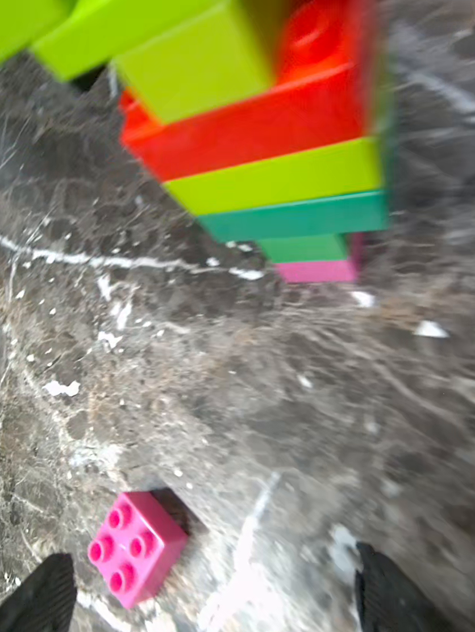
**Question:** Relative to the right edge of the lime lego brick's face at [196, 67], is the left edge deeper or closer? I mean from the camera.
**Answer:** Deeper

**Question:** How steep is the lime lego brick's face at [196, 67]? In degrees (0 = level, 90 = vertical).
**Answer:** 89 degrees

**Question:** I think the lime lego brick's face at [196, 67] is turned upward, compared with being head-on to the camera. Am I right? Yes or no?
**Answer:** No

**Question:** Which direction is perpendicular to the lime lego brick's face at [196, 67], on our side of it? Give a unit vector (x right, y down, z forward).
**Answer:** x=-0.18, y=0.94, z=-0.30

